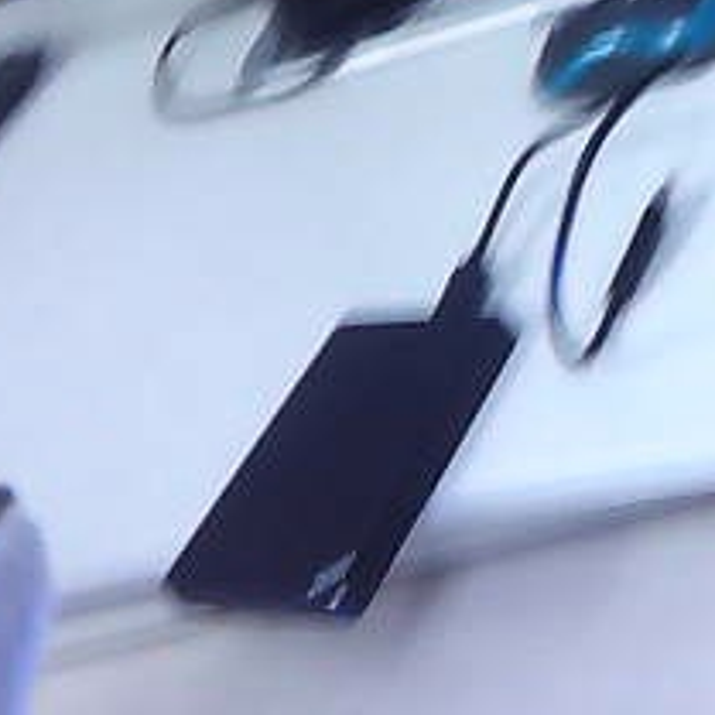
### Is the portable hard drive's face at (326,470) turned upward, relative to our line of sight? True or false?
true

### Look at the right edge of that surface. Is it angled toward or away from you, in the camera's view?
toward me

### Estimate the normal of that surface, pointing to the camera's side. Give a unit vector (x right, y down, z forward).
[-0.48, -0.69, -0.54]

